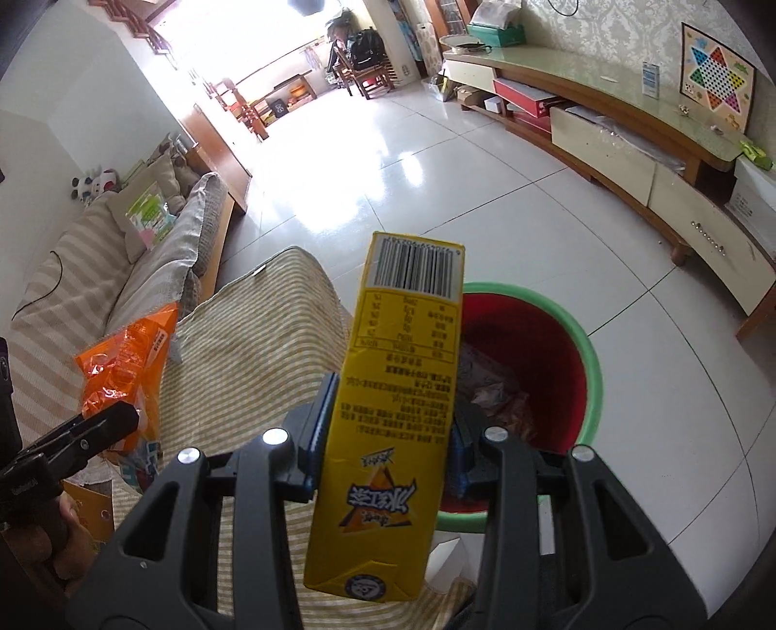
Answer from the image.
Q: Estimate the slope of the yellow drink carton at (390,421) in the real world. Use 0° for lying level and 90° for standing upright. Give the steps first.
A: Ends: upper (414,237); lower (361,599)
Axis, lower to upper (right, down, forward): x=0.14, y=-0.93, z=0.35
Up: x=-0.35, y=-0.51, z=-0.78
Result: 9°
